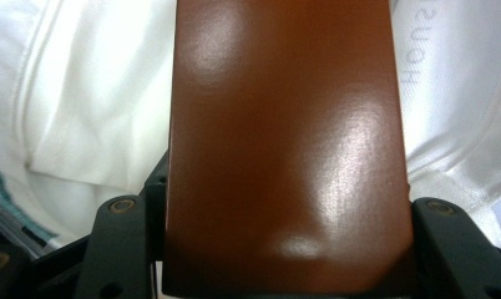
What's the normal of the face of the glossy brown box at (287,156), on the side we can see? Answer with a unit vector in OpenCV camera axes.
x=0.00, y=-0.17, z=-0.99
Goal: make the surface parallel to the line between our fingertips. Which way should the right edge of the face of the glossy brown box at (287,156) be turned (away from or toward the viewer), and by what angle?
turn it 2 degrees away from the viewer
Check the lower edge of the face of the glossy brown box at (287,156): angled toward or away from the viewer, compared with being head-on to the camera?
toward
